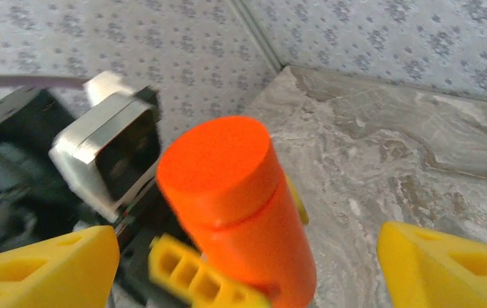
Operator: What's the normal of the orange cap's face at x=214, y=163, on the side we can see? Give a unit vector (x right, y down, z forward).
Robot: (-0.24, -0.71, -0.66)
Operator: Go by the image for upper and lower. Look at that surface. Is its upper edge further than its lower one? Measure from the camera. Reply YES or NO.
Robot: YES
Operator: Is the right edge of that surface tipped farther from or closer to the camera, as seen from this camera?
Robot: closer
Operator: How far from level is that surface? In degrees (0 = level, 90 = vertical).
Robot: 18°
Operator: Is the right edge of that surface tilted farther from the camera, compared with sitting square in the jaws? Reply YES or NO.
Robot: NO
